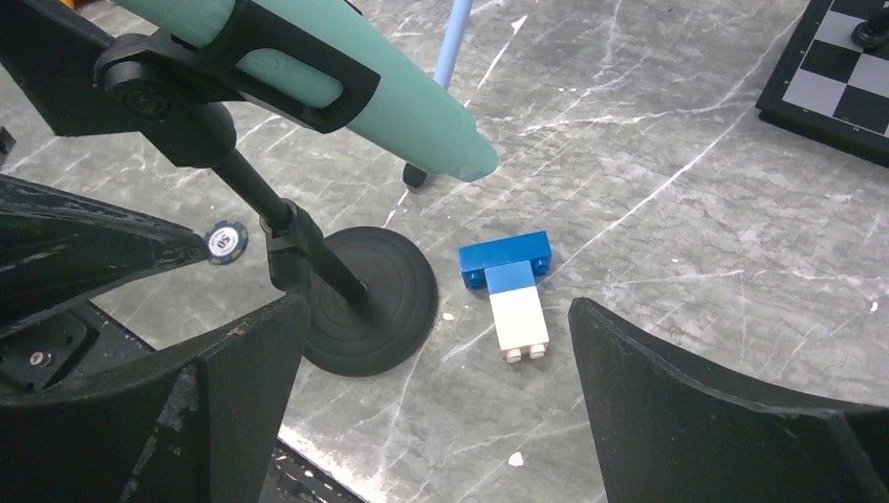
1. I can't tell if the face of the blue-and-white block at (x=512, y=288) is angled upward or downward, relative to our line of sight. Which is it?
upward
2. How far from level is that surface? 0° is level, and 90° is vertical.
0°
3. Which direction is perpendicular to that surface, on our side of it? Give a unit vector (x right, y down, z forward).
[-0.13, -0.38, -0.91]
